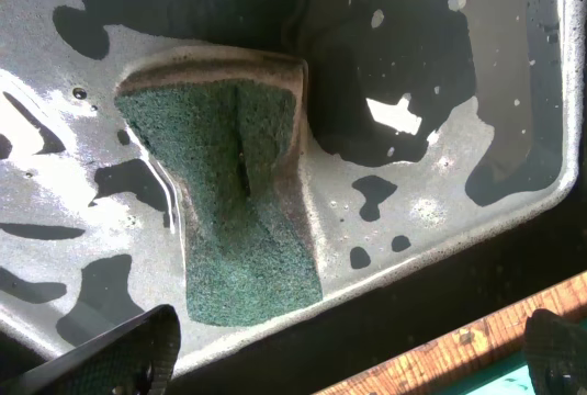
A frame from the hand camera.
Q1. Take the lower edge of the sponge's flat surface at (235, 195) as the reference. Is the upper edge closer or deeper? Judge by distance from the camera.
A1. Closer.

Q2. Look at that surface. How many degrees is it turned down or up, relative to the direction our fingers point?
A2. Down by 4 degrees.

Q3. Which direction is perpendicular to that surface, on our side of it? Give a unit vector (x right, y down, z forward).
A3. [0.21, 0.47, -0.86]

